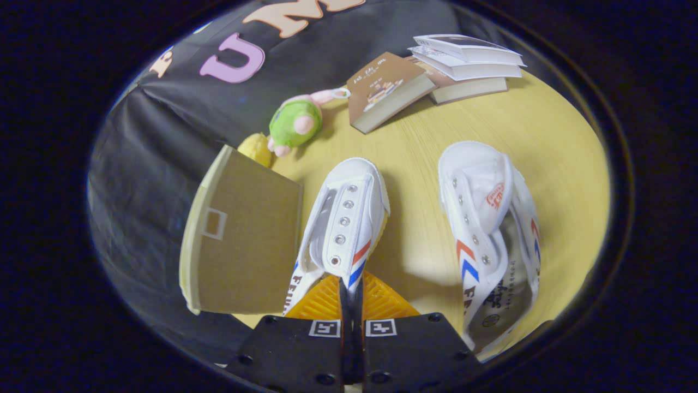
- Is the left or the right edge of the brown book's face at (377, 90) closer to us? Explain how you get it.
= Normal (right, down, forward): x=-0.76, y=-0.29, z=-0.58
Result: right
